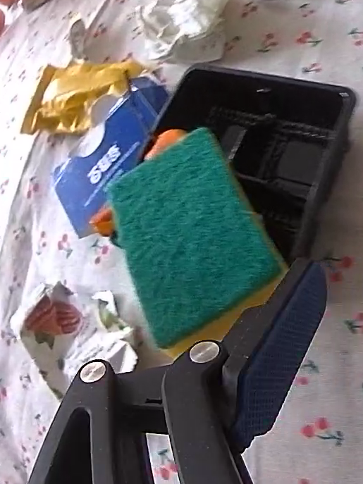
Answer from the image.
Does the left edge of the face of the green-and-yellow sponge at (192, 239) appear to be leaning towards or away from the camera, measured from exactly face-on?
away

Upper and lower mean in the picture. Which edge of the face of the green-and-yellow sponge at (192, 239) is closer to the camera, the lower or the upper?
lower

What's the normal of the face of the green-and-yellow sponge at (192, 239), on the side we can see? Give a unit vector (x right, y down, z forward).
(-0.48, -0.44, -0.76)

